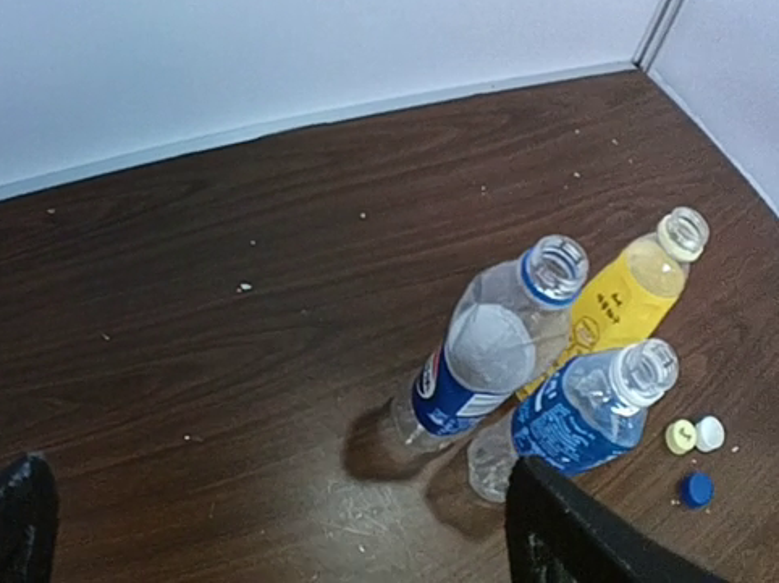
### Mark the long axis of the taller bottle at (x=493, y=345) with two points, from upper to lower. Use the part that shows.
(x=574, y=240) and (x=405, y=444)

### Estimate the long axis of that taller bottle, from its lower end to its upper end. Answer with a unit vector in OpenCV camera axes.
(0.31, -0.60, -0.74)

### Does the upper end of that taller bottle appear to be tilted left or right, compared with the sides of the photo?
Right

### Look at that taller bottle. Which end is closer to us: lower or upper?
Upper

